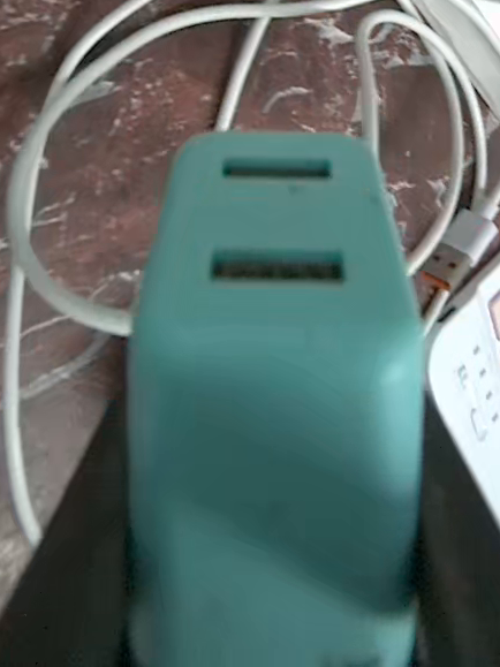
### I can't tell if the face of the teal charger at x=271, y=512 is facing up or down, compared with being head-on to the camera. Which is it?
Down

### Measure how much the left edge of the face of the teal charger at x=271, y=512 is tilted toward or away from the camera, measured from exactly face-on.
Toward by 1 degree

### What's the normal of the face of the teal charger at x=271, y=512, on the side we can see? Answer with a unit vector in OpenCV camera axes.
x=-0.01, y=0.56, z=-0.83

